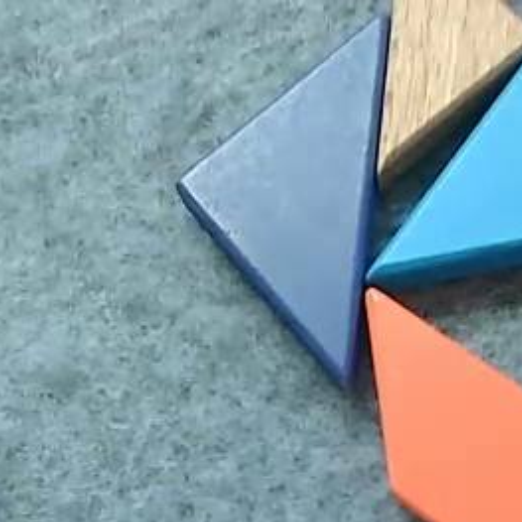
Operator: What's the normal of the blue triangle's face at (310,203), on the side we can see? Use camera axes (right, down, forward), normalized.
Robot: x=-0.22, y=-0.38, z=-0.90
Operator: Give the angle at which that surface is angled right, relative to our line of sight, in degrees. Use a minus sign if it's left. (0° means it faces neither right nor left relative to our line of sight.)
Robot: -11
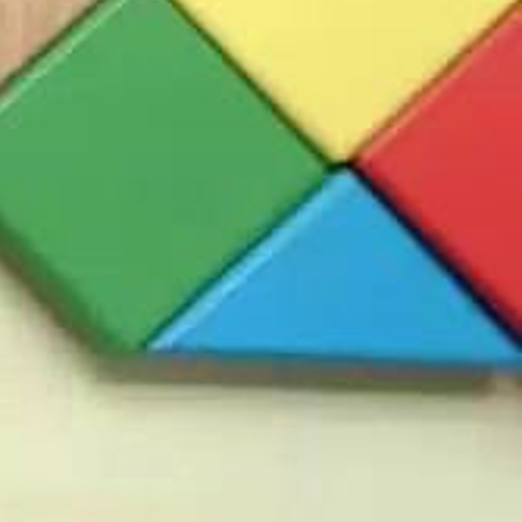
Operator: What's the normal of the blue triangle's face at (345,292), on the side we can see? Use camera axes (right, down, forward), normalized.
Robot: x=0.46, y=0.04, z=-0.88
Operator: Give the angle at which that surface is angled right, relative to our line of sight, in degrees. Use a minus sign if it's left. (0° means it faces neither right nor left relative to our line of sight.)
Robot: 30
